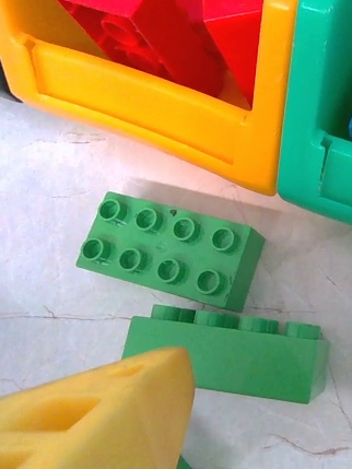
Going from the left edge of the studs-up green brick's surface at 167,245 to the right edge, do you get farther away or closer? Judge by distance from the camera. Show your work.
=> Normal (right, down, forward): x=-0.43, y=-0.28, z=-0.86
Result: Closer.
